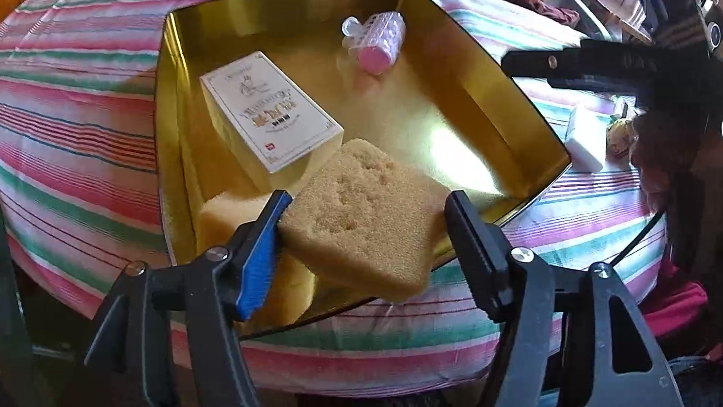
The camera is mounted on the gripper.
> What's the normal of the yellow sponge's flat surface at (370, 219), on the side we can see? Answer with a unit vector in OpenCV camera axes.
(0.14, -0.55, -0.83)
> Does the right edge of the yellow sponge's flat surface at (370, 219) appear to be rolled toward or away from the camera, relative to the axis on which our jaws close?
Away
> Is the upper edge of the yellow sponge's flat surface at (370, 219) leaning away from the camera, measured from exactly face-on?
Yes
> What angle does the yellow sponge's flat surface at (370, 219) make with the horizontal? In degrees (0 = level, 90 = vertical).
11°
